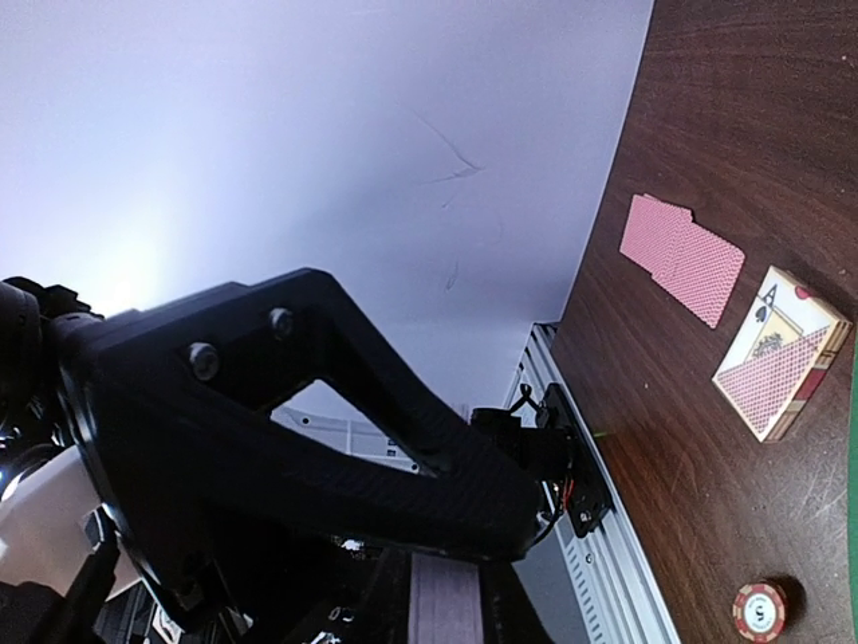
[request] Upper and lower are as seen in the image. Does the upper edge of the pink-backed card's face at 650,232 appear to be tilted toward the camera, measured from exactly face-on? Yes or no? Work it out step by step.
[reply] Normal (right, down, forward): x=-0.98, y=-0.12, z=-0.16
Result: no
